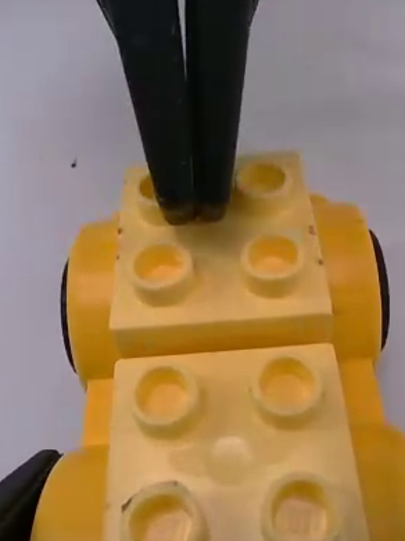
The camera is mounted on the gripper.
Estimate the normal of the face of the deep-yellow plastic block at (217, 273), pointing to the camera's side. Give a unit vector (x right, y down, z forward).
[-0.07, -0.51, -0.86]

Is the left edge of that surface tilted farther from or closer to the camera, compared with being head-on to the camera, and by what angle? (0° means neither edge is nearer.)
3 deg farther from the camera

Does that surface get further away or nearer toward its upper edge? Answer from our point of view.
further away

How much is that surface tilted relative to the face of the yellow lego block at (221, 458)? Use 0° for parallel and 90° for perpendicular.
5 deg

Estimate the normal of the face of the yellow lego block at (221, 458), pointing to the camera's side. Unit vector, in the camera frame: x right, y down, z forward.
[-0.10, -0.58, -0.81]

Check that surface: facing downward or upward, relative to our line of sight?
upward

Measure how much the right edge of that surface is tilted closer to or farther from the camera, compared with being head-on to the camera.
5 deg closer to the camera

